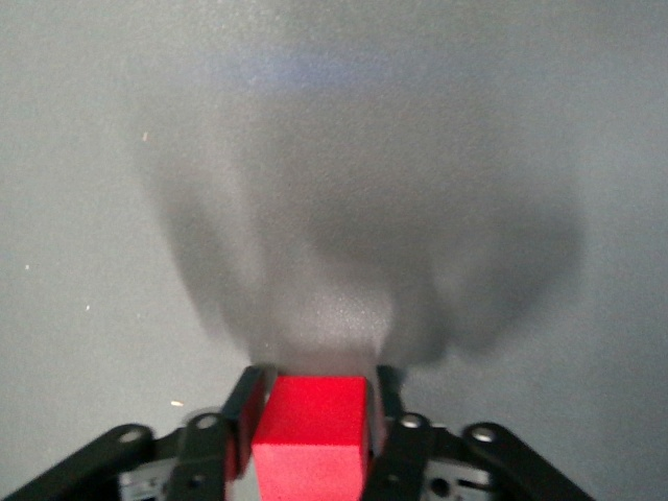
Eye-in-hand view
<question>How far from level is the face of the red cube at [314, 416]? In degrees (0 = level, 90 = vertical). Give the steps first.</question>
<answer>Normal (right, down, forward): x=-0.02, y=-0.98, z=-0.21
Up: x=-0.09, y=0.29, z=-0.95
Result: 85°</answer>
